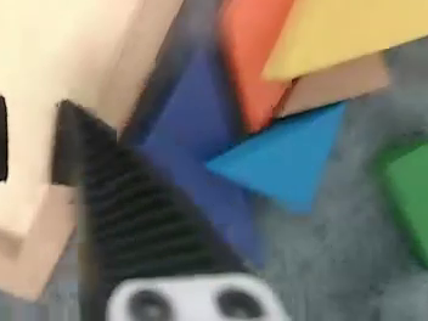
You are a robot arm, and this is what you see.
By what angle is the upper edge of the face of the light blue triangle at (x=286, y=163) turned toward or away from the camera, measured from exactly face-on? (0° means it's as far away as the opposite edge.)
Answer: Toward by 11 deg.
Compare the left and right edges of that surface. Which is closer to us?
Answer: Left.
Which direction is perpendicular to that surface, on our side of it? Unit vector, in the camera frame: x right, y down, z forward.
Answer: [0.50, 0.16, -0.85]
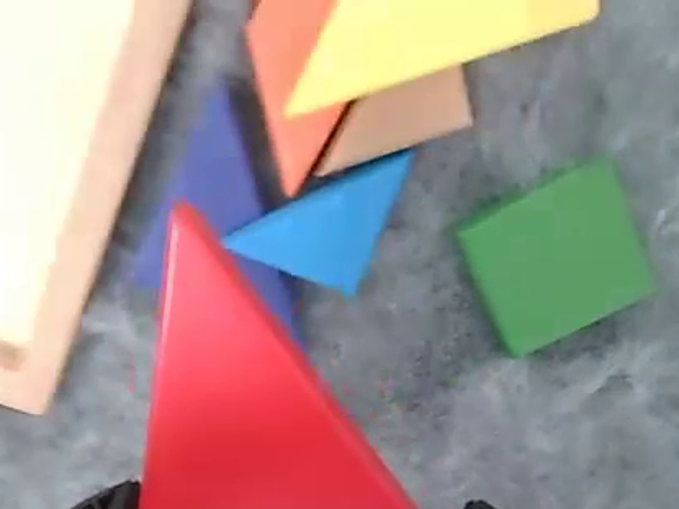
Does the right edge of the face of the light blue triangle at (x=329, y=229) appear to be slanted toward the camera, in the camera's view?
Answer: No.
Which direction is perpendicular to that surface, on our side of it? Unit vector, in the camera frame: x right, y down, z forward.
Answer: [0.36, 0.13, -0.92]
